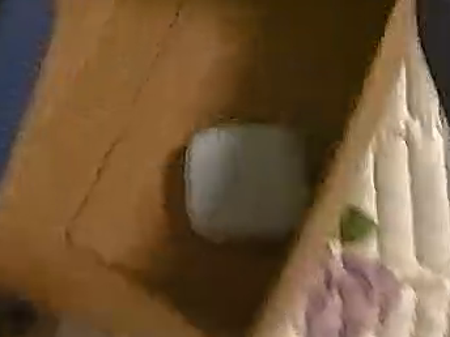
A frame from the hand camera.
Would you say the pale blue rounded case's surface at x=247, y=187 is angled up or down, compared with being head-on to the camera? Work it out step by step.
Normal (right, down, forward): x=-0.07, y=-0.32, z=-0.95
Result: up
